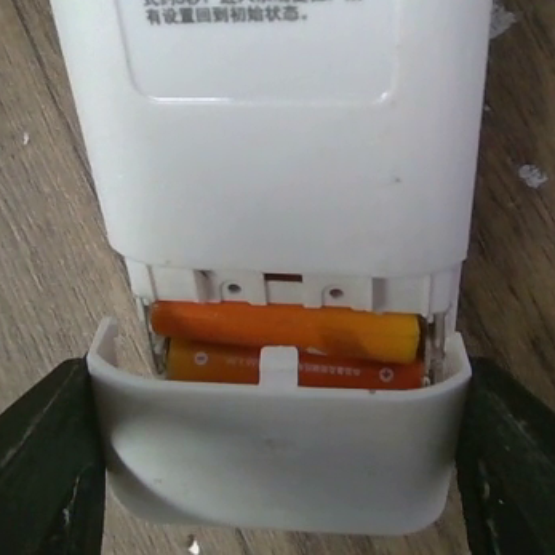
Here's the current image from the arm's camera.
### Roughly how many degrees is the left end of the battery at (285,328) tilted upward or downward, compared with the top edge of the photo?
upward by 6°

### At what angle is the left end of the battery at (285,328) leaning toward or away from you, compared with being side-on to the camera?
away from me by 5°

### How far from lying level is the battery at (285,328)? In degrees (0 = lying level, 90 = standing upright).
2°

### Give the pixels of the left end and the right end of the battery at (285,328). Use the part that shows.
(151,313) and (419,343)

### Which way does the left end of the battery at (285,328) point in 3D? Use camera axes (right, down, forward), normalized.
x=-0.99, y=-0.10, z=0.10

